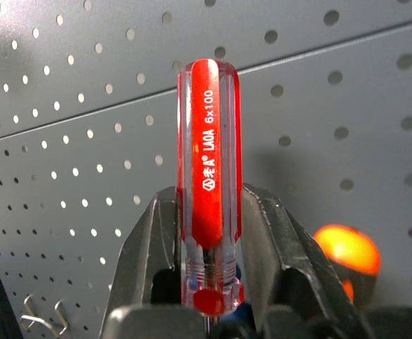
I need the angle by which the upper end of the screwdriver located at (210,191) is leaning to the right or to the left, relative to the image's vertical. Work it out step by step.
Ends: upper (207,59); lower (212,332)
Result: 1° left

